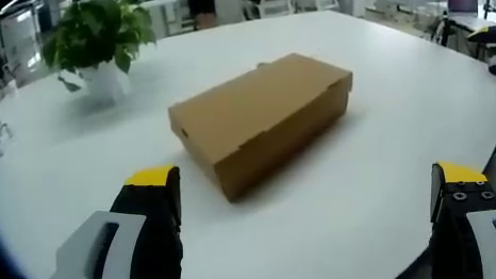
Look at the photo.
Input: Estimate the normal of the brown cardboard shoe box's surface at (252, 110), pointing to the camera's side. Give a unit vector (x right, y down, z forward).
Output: [-0.14, -0.72, -0.68]
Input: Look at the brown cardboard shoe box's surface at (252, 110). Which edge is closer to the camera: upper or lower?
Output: lower
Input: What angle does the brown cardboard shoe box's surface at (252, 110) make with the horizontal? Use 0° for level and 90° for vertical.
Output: 1°
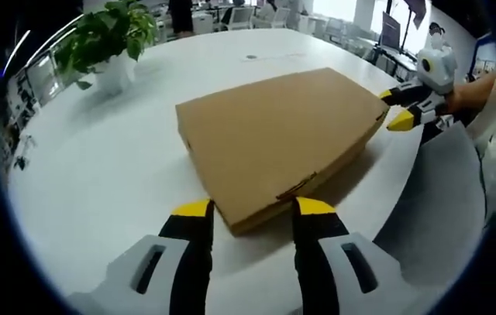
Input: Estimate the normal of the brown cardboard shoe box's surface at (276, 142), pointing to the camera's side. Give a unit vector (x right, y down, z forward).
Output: [0.00, -0.59, -0.81]
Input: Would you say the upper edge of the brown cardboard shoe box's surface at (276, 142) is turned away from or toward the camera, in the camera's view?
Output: away
